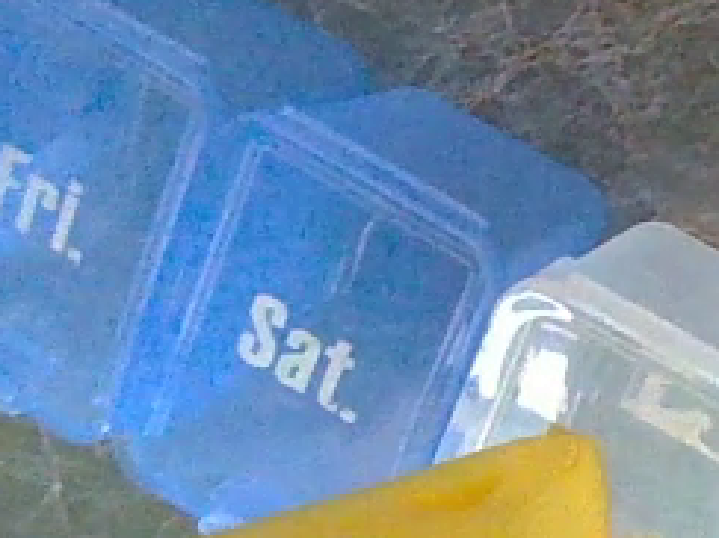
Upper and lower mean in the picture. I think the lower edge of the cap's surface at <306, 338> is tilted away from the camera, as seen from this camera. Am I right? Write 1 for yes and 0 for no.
1
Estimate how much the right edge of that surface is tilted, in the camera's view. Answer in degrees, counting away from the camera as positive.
-39
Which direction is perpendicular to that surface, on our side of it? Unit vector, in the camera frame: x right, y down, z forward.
x=-0.58, y=0.26, z=-0.77
